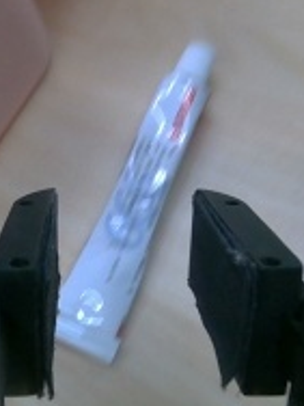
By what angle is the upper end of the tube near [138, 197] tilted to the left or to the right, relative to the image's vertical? 23 deg to the right
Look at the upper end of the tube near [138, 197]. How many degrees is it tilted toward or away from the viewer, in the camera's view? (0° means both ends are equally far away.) 13 deg away from the viewer
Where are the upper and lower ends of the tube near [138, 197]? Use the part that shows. [203, 41] and [74, 349]
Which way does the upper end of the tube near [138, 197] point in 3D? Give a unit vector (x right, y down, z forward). x=0.37, y=-0.91, z=0.21
